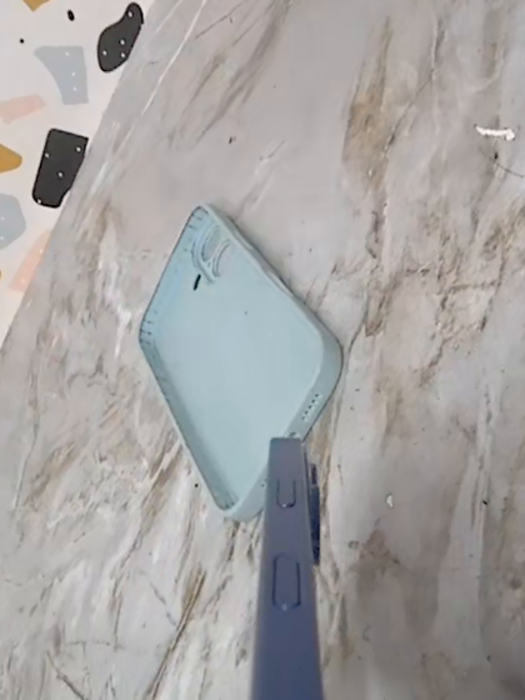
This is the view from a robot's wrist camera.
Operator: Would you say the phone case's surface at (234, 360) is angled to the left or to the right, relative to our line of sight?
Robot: Left.
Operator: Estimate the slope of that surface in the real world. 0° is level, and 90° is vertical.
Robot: 1°.
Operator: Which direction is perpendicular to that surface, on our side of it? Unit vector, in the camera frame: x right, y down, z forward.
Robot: [-0.79, -0.31, -0.52]
